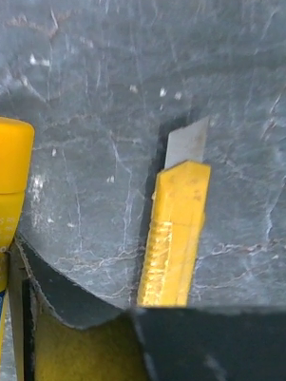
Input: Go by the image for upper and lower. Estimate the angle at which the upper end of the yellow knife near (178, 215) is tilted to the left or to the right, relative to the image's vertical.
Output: Right by 9°.
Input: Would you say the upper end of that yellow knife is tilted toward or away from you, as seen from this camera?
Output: Toward.
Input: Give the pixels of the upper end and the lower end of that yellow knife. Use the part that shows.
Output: (194, 117) and (162, 311)
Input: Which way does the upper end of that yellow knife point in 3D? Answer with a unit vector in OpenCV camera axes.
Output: [0.13, -0.98, -0.12]
